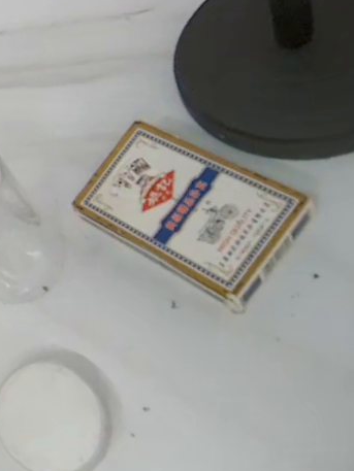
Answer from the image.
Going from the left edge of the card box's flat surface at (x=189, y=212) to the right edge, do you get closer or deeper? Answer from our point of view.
closer

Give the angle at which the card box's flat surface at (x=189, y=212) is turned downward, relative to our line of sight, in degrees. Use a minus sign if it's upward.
-23

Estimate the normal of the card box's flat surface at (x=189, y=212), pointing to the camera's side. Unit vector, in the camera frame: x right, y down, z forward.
[-0.19, -0.37, -0.91]

